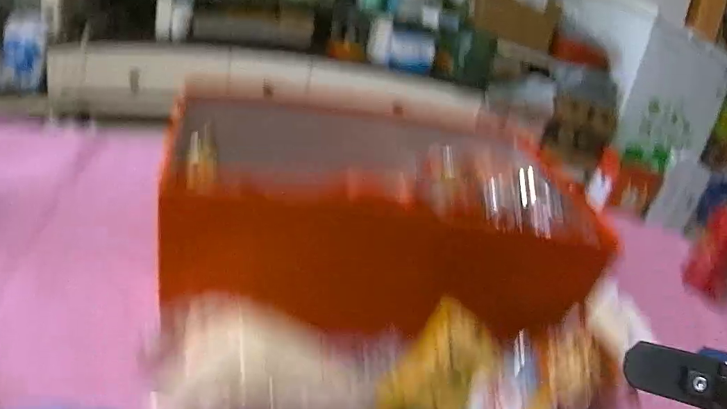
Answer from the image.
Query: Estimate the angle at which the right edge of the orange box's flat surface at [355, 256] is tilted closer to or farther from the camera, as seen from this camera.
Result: farther by 12°
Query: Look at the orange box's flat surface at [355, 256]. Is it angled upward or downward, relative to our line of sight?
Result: down
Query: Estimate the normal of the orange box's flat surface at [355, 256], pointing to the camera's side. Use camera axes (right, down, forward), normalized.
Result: (0.19, 0.50, -0.85)
